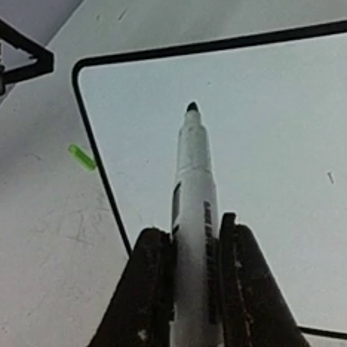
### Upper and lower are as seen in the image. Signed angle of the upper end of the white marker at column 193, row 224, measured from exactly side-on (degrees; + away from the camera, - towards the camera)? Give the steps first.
Ends: upper column 193, row 103; lower column 193, row 346
Axis, lower to upper (right, down, forward): (0.04, -0.57, 0.82)
Result: 54

